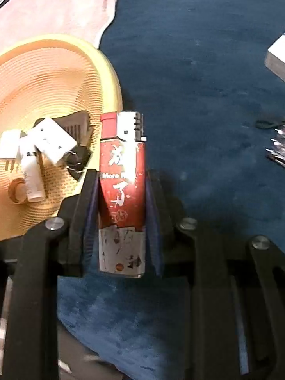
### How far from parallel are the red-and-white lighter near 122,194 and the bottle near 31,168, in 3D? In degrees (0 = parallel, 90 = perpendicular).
24°

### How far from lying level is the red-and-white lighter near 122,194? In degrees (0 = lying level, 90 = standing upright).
11°

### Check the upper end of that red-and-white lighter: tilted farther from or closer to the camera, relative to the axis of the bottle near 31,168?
Closer

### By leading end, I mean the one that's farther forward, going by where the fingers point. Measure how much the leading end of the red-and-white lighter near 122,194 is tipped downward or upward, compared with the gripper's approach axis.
59° up

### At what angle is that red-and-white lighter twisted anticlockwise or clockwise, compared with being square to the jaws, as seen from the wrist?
1° clockwise

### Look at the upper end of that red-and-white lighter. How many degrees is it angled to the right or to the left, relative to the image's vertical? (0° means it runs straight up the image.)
1° right

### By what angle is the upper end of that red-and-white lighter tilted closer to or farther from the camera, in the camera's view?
1° closer

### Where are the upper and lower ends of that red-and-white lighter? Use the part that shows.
123,111 and 120,277

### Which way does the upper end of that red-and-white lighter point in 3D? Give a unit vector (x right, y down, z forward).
(0.01, -1.00, 0.00)

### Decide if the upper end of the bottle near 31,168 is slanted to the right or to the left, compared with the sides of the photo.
Left

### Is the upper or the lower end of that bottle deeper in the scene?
Upper

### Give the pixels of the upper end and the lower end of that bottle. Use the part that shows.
26,135 and 38,201

